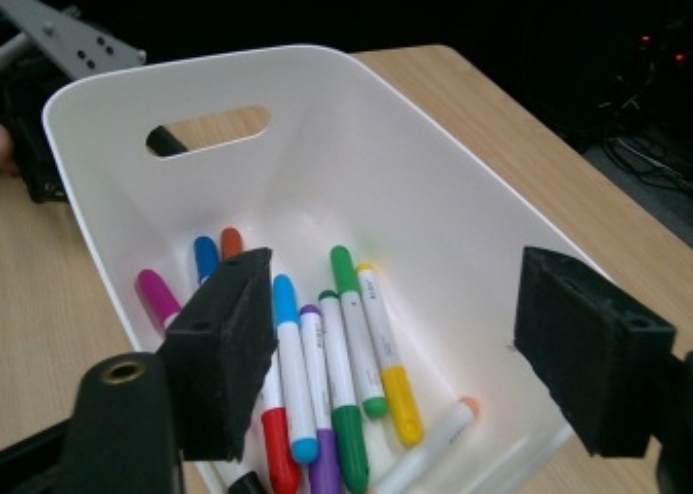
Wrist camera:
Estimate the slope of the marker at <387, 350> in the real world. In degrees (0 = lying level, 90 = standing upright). 2°
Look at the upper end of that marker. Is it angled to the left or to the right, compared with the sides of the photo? left
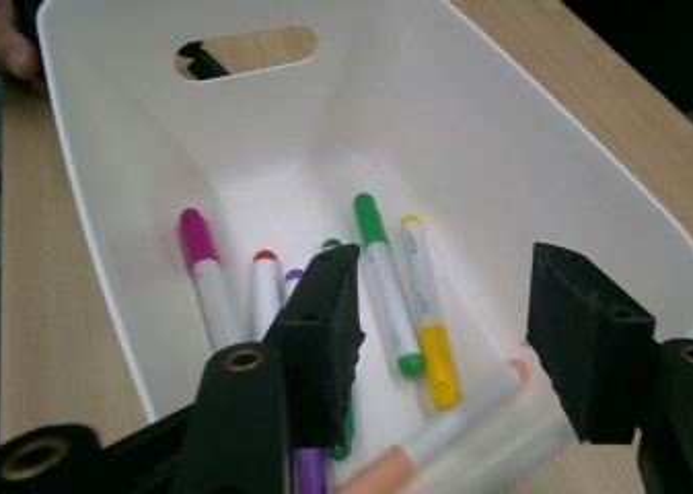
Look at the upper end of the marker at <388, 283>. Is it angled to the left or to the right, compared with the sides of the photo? left
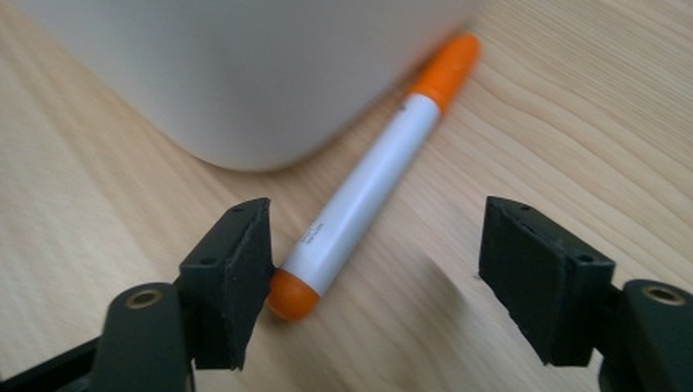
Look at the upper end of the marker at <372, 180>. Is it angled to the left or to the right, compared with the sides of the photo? right
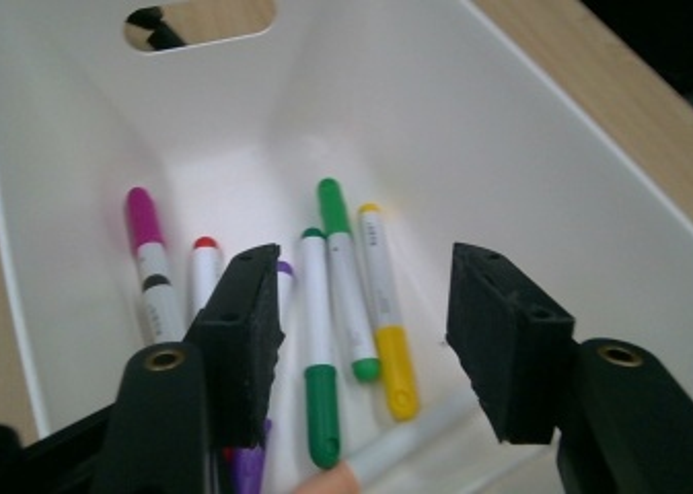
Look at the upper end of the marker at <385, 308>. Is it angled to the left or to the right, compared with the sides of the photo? left
